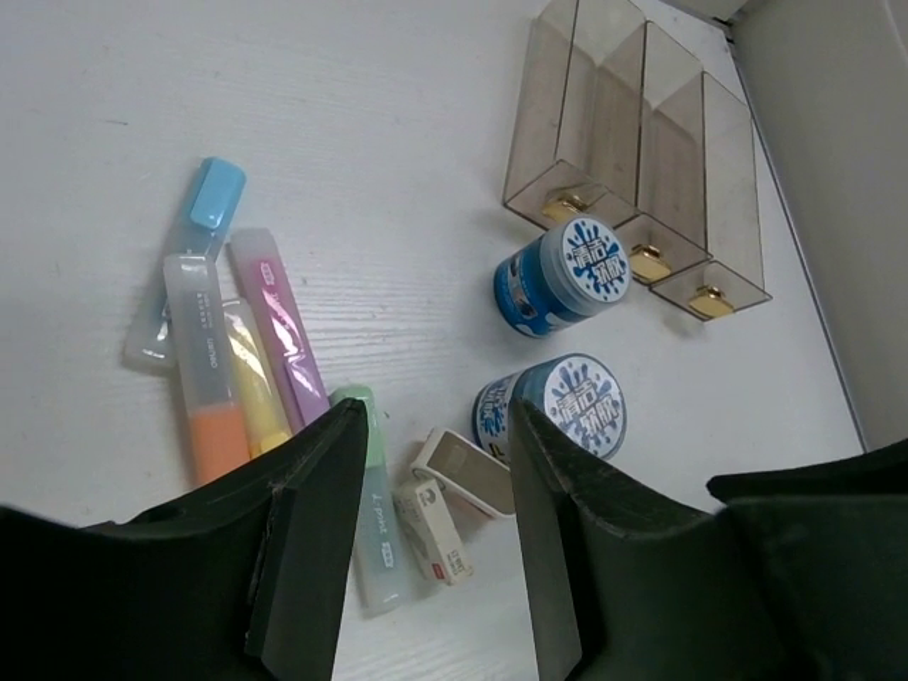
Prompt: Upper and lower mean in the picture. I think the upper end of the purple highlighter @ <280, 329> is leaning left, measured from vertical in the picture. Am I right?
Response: Yes.

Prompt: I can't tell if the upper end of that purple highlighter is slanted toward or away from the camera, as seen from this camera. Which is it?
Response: Away.

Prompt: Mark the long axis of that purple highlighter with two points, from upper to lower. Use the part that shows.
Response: <245, 228> and <313, 426>

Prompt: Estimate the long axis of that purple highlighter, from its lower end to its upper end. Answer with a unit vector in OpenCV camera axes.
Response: [-0.35, -0.93, 0.12]

